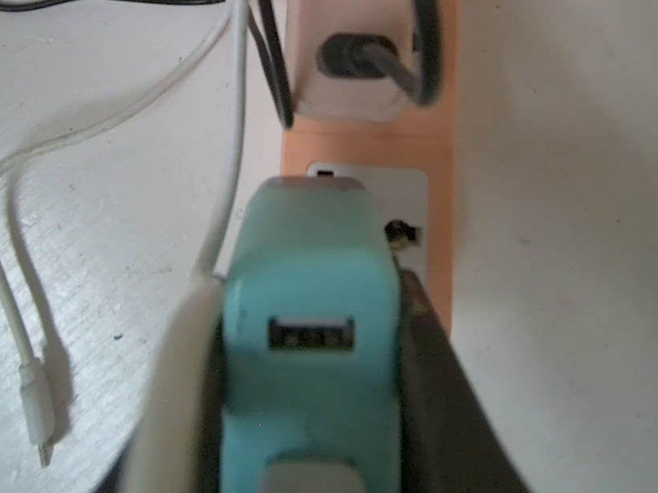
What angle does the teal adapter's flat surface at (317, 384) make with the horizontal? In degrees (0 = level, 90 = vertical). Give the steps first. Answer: Normal (right, down, forward): (0.06, 0.34, -0.94)
Up: (0.08, 0.24, -0.97)
Result: 6 deg
